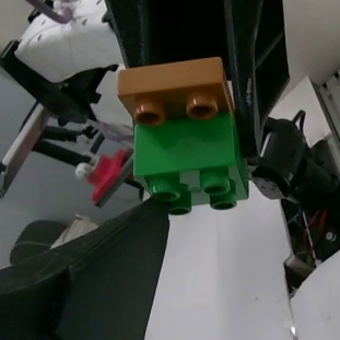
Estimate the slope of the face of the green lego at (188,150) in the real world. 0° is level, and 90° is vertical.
44 degrees
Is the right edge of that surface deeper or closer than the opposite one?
Closer
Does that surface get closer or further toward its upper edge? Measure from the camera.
Further
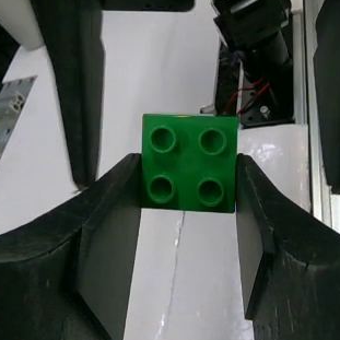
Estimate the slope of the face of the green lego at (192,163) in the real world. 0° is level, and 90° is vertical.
39 degrees
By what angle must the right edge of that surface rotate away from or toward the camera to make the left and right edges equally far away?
Turn it away from the camera by 6 degrees
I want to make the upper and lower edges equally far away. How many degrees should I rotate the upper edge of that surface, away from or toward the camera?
Turn it away from the camera by 5 degrees
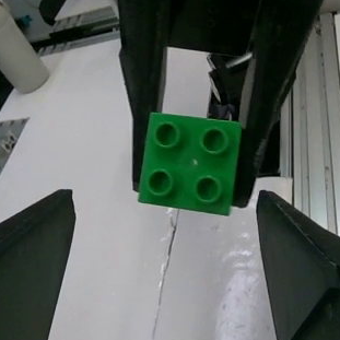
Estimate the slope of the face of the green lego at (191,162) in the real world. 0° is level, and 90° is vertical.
53 degrees
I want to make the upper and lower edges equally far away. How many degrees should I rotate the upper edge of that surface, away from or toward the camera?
Turn it away from the camera by 8 degrees
